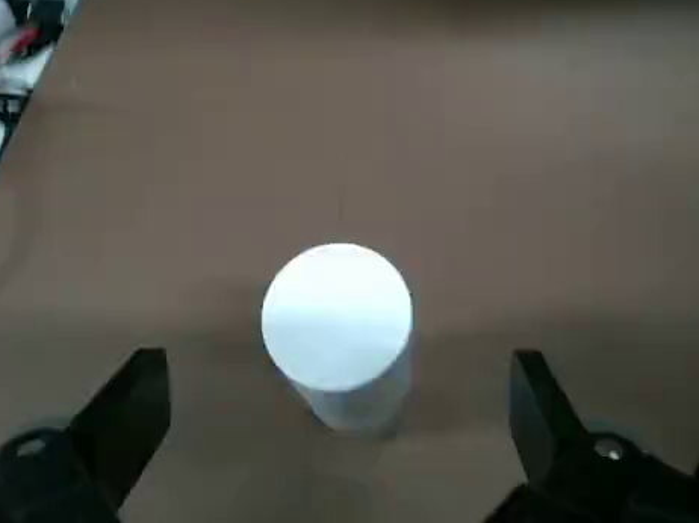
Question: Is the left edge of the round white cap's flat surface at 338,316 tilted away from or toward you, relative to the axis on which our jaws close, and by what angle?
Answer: away by 2 degrees

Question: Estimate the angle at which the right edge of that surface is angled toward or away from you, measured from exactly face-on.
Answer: toward by 6 degrees

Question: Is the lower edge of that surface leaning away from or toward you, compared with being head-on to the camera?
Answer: toward

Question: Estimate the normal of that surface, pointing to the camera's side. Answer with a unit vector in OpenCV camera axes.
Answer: x=-0.08, y=-0.38, z=-0.92

